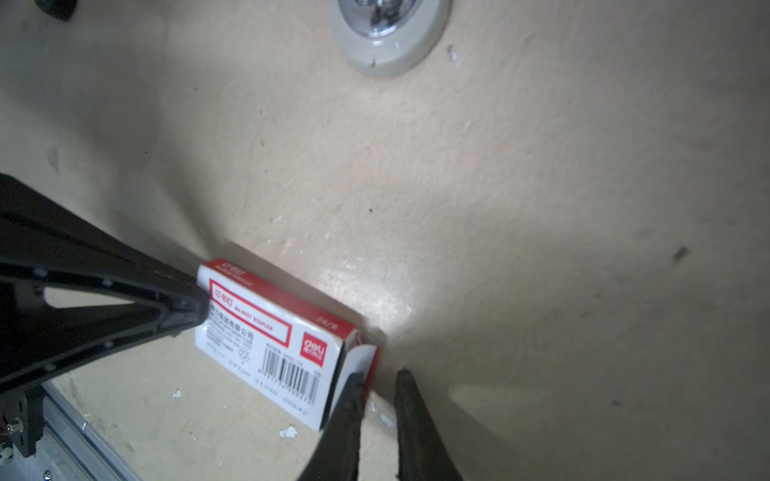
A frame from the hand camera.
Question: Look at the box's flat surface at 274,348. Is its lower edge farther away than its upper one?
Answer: Yes

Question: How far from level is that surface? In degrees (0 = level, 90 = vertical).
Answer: 1 degree

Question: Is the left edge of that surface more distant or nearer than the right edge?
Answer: More distant

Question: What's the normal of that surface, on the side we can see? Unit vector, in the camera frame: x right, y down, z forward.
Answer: [-0.36, 0.14, -0.92]

